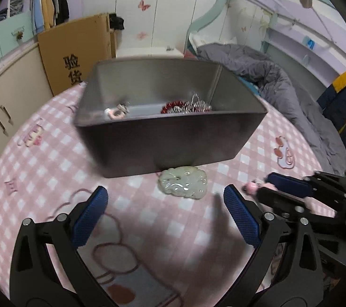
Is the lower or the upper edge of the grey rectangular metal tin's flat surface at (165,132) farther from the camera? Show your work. Normal (right, down, forward): x=0.24, y=0.82, z=-0.52
Result: Lower.
